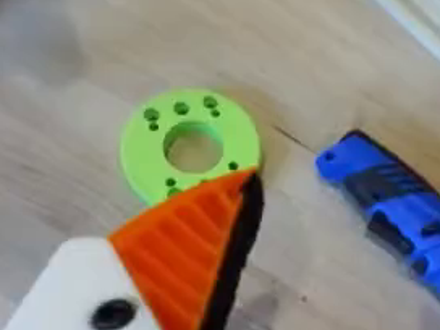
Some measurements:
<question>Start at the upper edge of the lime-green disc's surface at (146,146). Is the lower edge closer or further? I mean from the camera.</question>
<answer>closer</answer>
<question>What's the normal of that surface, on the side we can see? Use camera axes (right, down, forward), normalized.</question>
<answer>x=0.01, y=-0.37, z=-0.93</answer>
